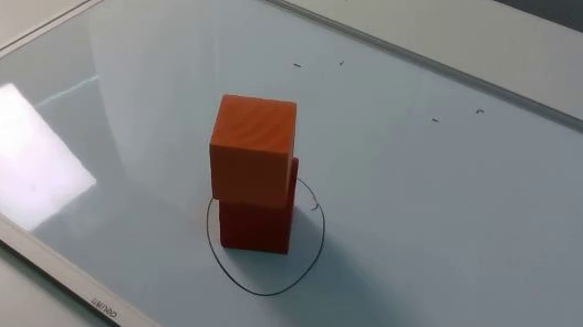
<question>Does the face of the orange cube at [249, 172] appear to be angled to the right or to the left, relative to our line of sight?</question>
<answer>To the left</answer>
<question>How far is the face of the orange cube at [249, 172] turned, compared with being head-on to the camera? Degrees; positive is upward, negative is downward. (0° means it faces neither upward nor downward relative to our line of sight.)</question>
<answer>-43</answer>
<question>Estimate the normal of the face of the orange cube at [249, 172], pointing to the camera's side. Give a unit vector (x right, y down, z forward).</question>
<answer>(-0.13, 0.66, -0.74)</answer>
